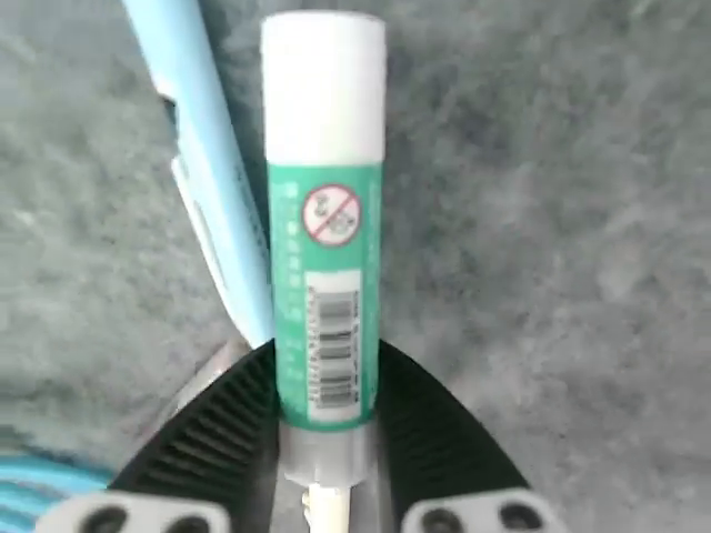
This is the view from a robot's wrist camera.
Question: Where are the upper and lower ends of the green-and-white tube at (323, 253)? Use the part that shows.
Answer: (319, 11) and (327, 488)

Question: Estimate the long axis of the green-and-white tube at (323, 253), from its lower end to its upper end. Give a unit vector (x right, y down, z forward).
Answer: [0.01, -0.94, -0.35]

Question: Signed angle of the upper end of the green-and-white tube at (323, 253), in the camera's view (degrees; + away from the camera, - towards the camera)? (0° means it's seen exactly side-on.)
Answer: -23

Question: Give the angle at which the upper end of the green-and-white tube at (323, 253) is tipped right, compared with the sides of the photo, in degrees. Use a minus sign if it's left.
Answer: -1

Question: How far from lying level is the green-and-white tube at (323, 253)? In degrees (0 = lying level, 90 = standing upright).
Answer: 11°

